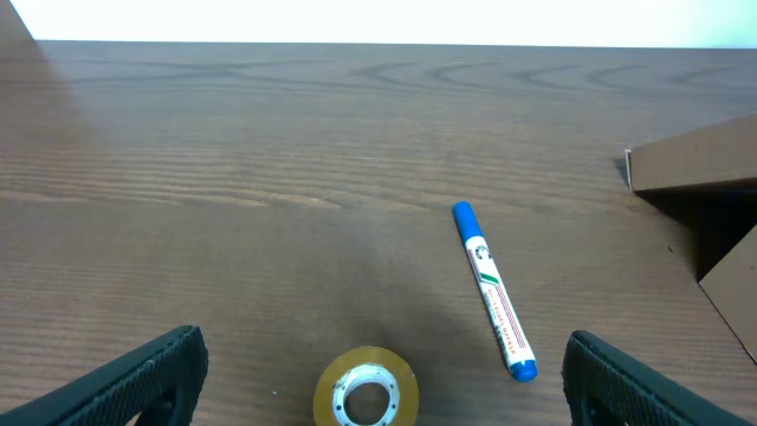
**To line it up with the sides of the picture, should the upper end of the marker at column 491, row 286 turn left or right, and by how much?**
Turn it 21° right

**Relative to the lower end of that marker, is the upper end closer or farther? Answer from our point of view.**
Farther

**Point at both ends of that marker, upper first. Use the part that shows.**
column 459, row 202 and column 527, row 381

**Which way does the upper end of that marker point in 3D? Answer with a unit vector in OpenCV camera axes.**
x=-0.12, y=-0.71, z=0.70

